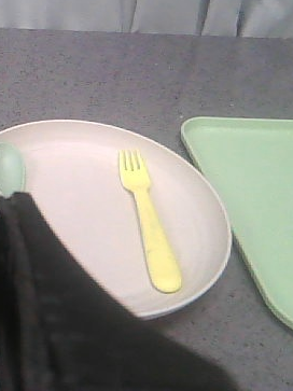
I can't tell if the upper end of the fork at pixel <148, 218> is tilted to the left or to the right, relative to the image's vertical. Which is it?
Left
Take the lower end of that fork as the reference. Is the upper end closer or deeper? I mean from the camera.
Deeper
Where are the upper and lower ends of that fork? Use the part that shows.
<127, 149> and <171, 292>
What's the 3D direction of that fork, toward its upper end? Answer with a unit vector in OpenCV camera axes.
[-0.19, -0.66, 0.73]
